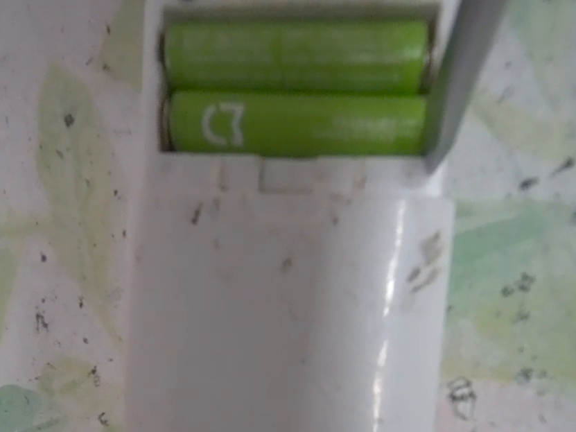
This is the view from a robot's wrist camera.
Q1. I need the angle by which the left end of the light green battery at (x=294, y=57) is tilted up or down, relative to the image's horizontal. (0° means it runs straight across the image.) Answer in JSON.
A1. {"direction": "up", "degrees": 2}

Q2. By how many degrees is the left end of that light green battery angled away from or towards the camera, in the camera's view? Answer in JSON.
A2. {"direction": "away", "degrees": 7}

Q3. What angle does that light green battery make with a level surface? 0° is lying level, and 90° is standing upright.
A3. 18°

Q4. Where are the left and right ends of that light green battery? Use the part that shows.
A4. (x=163, y=53) and (x=427, y=62)

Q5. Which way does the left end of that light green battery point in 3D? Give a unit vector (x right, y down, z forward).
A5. (-0.99, -0.08, 0.11)

